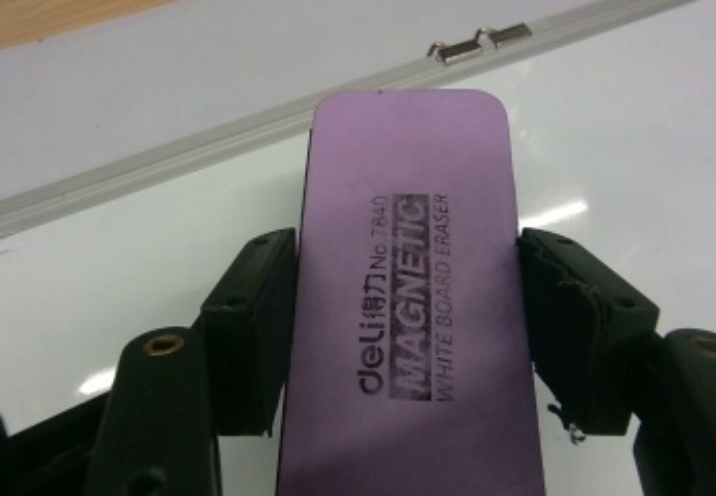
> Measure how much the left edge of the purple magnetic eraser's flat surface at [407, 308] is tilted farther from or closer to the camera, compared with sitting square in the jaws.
farther from the camera by 3 degrees
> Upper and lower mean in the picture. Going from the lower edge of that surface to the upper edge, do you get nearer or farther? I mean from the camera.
farther
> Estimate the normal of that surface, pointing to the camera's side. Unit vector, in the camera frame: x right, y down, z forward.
[-0.06, -0.37, -0.93]
